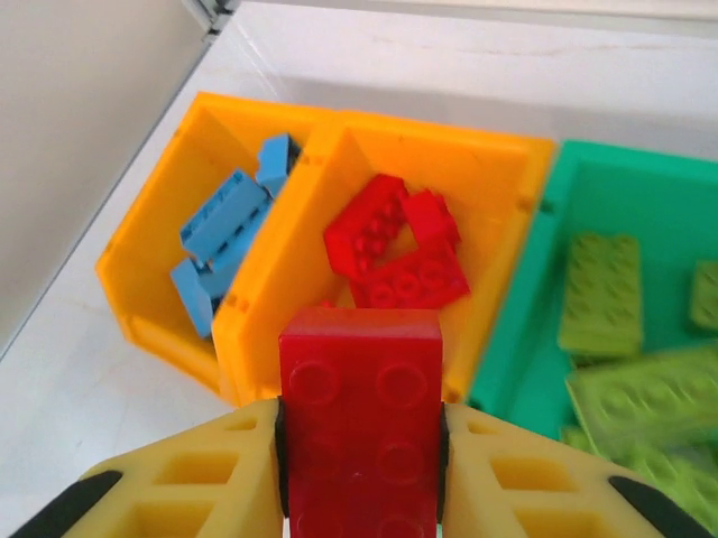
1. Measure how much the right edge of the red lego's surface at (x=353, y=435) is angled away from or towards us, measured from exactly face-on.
4 deg towards us.
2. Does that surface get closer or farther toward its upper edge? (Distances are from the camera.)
Closer.
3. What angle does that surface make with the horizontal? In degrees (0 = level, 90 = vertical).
35 deg.
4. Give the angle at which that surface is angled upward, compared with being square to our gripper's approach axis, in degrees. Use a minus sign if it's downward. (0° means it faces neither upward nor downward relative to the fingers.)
19
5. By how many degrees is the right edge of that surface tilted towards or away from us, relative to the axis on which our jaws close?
3 deg towards us.
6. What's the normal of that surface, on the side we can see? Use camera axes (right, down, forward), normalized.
[-0.05, 0.13, -0.99]
